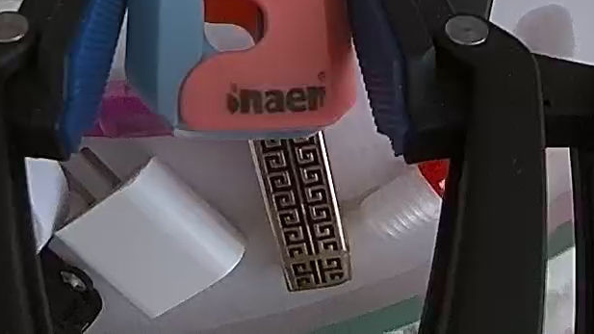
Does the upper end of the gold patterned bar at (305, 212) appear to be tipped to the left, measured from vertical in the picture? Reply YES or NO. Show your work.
Ends: upper (290, 133); lower (321, 290)
Result: YES
